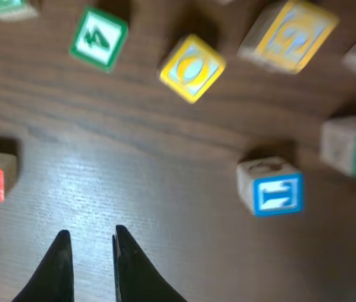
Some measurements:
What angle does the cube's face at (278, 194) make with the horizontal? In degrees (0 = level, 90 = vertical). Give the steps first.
Normal (right, down, forward): x=0.14, y=0.33, z=-0.93
Up: x=0.15, y=0.34, z=-0.93
Result: 1°
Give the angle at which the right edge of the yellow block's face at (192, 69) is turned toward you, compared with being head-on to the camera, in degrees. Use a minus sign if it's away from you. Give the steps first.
Normal (right, down, forward): x=0.16, y=0.33, z=-0.93
Result: -12
